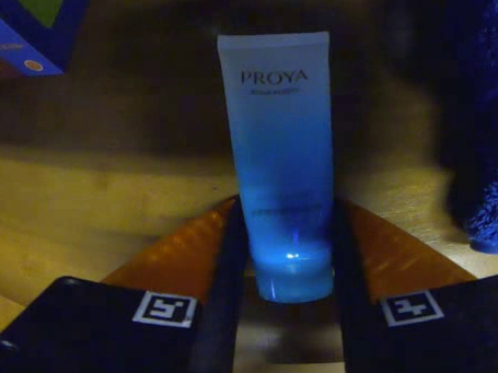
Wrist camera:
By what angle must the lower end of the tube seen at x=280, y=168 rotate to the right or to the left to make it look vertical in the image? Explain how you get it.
Ends: lower x=298, y=302; upper x=265, y=32
Result: Turn it left by 7°
